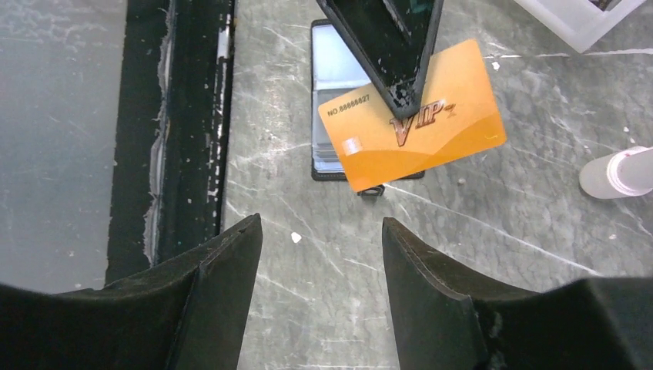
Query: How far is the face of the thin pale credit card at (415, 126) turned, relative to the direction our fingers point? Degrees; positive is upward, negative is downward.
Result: 31
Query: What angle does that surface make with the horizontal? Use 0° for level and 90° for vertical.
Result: 24 deg
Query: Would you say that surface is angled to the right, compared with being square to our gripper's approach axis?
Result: No
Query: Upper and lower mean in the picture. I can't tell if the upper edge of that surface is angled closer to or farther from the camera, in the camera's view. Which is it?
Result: Closer to the camera
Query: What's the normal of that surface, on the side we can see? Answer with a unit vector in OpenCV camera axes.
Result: x=-0.24, y=0.31, z=-0.92
